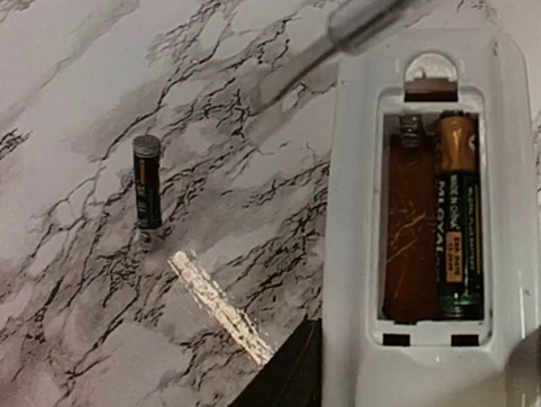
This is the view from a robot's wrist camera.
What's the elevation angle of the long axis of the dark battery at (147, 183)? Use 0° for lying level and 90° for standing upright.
65°
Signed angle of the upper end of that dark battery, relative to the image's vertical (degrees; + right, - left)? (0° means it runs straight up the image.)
-2
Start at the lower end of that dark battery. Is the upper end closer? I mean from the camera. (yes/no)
Yes
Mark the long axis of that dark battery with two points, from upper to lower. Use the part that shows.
(146, 135) and (150, 230)
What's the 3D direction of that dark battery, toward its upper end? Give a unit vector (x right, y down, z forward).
[0.13, -0.75, -0.65]
